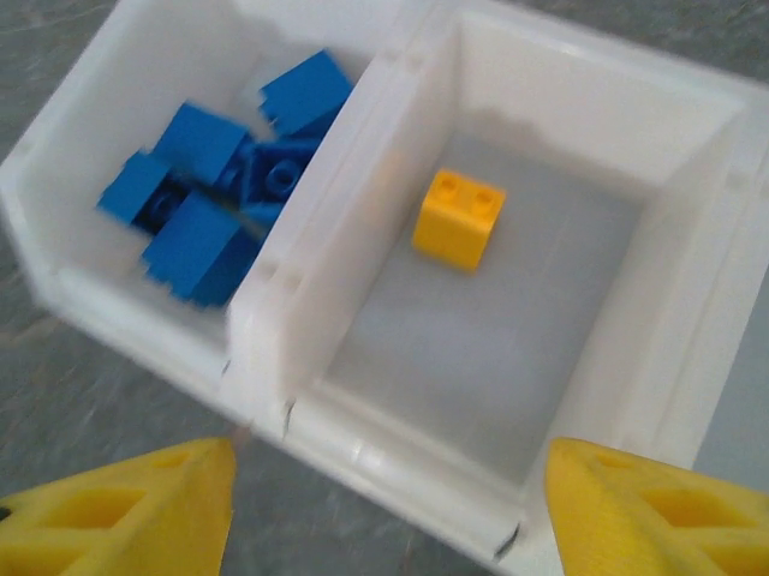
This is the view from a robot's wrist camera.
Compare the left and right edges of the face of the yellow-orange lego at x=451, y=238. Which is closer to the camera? Right
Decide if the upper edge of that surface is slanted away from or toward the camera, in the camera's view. Toward
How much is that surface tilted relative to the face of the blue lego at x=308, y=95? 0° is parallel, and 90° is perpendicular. 70°
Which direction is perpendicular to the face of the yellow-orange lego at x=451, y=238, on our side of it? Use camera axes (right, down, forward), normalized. x=-0.45, y=0.75, z=-0.49
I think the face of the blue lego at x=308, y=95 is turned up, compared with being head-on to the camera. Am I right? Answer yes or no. Yes
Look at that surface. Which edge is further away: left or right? Left
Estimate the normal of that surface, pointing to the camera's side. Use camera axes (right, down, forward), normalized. x=-0.13, y=-0.24, z=-0.96
